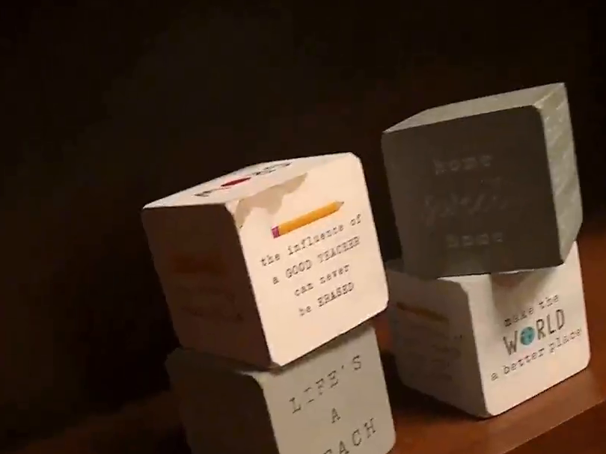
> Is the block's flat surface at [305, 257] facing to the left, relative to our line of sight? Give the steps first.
Normal (right, down, forward): x=0.66, y=0.00, z=-0.76
Result: No
